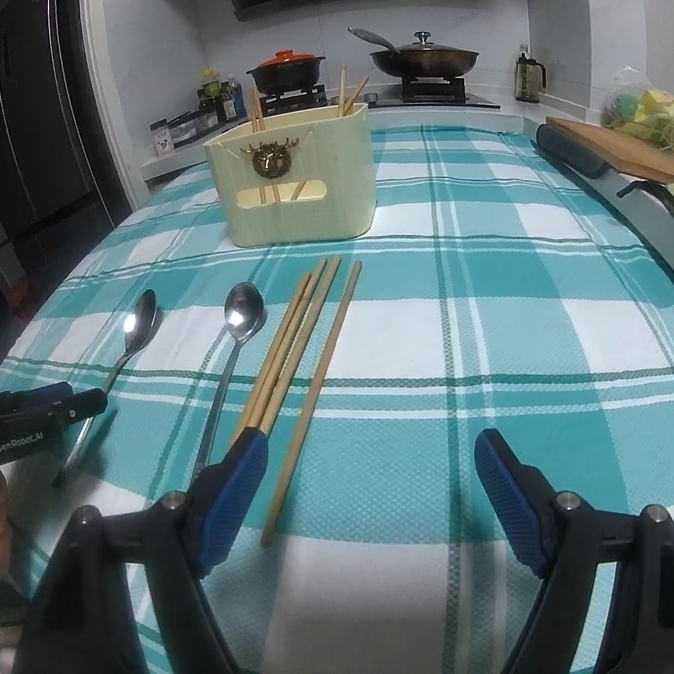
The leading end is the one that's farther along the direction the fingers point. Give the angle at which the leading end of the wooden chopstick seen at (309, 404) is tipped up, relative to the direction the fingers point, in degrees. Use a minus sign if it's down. 32
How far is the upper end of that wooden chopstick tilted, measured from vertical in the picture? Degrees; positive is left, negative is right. -19
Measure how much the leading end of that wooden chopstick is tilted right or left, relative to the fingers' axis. 12 degrees right.
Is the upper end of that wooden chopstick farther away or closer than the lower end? Farther away.
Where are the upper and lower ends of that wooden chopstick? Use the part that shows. (360, 261) and (264, 546)
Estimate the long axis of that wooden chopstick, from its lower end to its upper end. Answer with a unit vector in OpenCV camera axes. [0.24, -0.71, 0.66]
